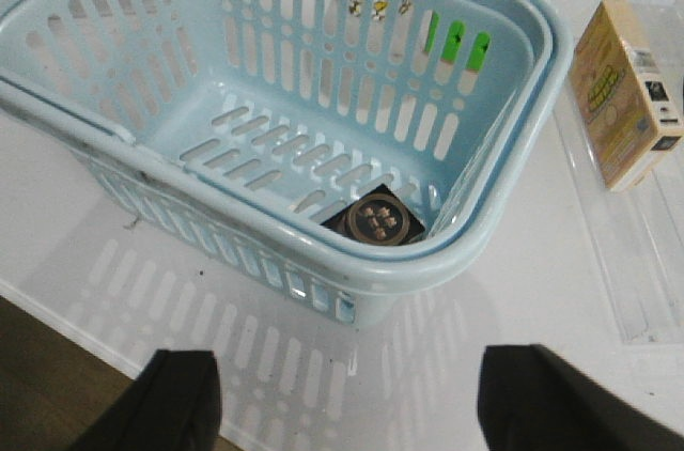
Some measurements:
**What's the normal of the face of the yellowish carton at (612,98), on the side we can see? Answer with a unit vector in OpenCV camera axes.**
x=-1.00, y=0.03, z=-0.09

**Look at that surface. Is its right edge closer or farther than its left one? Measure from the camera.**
closer

